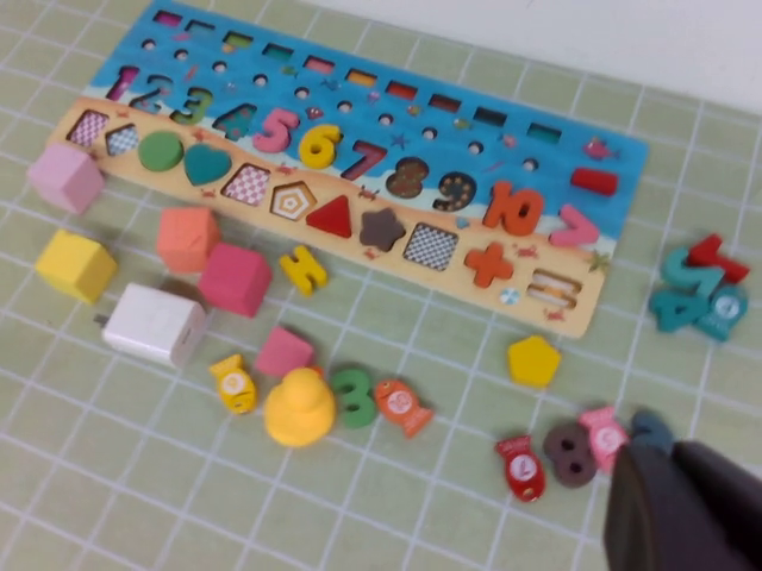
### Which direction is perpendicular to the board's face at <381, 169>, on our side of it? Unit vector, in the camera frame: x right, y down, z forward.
[0.01, -0.45, -0.89]

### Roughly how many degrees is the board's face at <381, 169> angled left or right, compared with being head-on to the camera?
0°.

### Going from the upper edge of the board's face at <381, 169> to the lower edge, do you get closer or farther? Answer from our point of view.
Closer.

